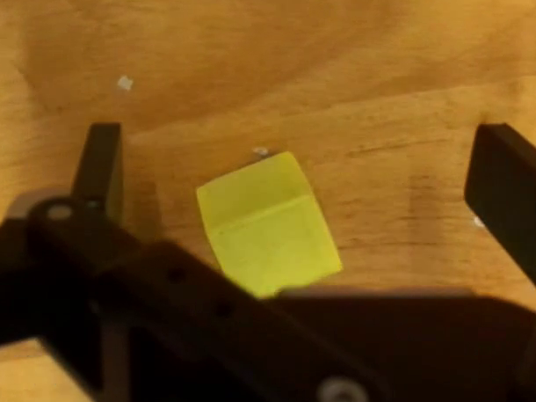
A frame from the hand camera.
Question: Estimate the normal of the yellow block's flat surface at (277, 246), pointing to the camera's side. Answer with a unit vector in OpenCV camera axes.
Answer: [0.12, 0.21, -0.97]

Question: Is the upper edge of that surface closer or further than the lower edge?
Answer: closer

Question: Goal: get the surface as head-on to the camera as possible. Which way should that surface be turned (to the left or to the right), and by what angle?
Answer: turn it left by 8°

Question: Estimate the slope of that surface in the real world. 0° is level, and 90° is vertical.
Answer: 9°

